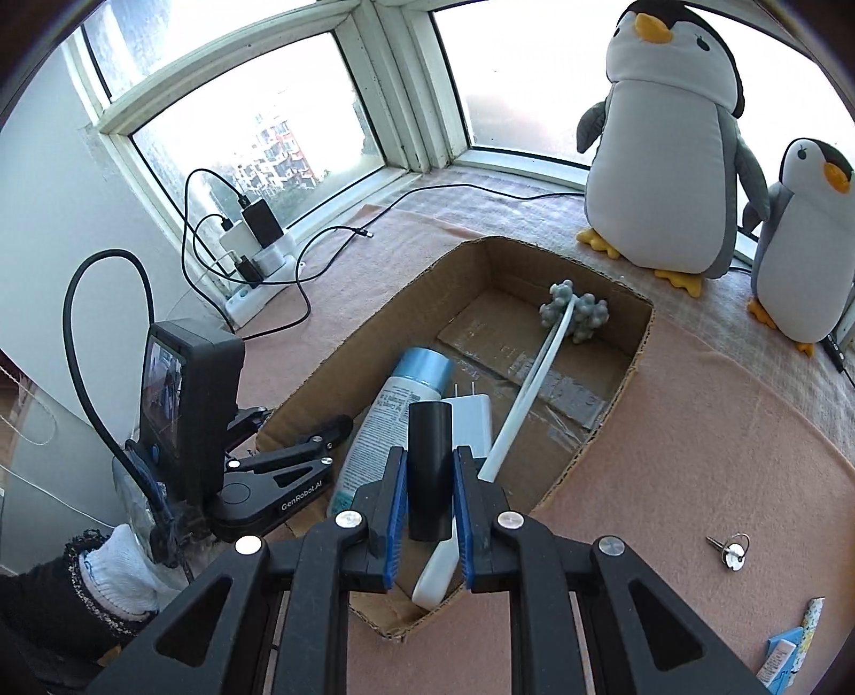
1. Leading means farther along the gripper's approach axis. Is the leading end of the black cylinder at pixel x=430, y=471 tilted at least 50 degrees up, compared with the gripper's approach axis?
Yep
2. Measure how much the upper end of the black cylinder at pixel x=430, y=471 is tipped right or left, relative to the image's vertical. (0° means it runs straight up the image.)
0 degrees
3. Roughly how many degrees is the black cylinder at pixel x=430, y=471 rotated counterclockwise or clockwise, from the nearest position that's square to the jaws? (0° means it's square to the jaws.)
0 degrees
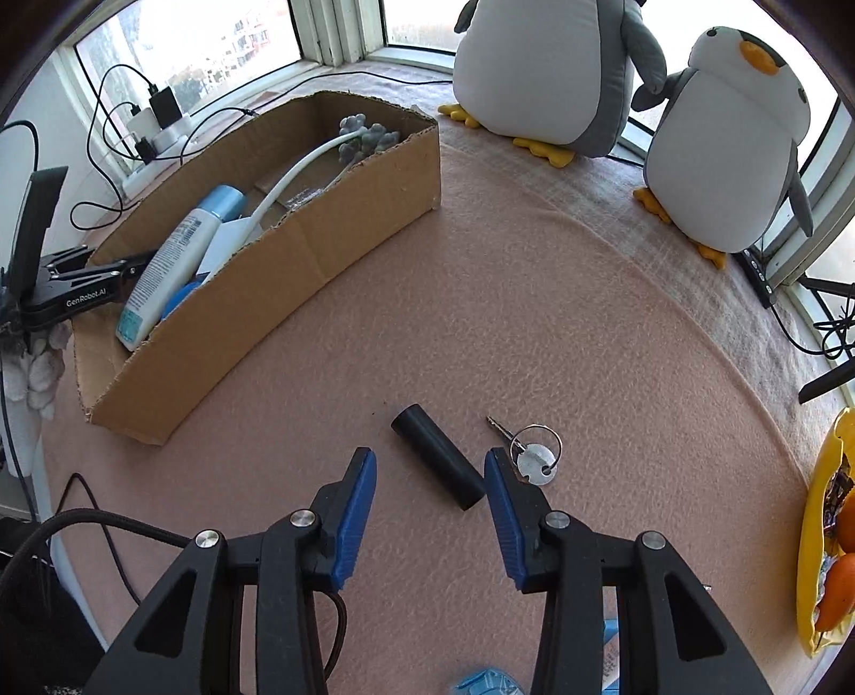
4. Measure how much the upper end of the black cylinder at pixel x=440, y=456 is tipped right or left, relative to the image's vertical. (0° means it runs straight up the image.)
39 degrees left
